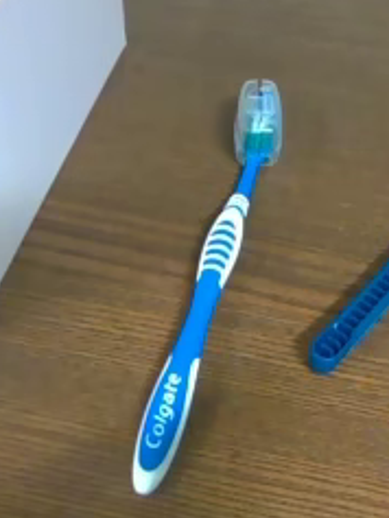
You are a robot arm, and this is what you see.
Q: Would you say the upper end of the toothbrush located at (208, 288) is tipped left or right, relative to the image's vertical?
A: Right
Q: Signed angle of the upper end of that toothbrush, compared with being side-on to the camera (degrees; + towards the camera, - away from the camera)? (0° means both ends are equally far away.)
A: -41
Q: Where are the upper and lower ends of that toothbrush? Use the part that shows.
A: (277, 83) and (139, 494)
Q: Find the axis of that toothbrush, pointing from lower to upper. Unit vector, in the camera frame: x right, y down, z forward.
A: (0.27, -0.73, 0.63)
